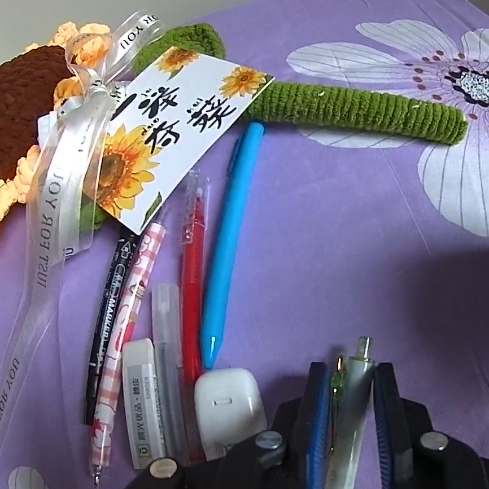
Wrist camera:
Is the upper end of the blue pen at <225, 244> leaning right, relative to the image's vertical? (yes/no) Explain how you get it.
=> Ends: upper <255, 121>; lower <208, 369>
Result: yes
